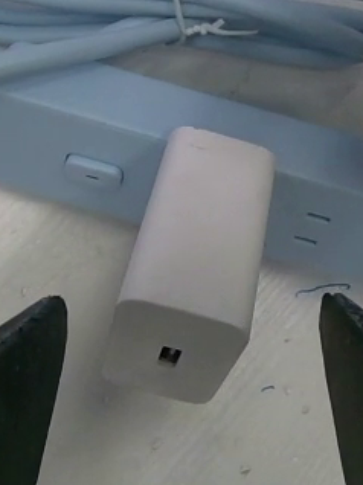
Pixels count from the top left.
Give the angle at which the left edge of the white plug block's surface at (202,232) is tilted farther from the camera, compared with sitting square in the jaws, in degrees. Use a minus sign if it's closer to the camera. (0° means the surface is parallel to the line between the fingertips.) -14
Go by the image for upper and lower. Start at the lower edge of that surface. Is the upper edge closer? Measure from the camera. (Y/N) N
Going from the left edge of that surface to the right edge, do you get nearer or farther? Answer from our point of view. Farther.
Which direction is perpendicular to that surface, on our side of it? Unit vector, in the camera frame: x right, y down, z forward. (0.19, -0.50, -0.85)
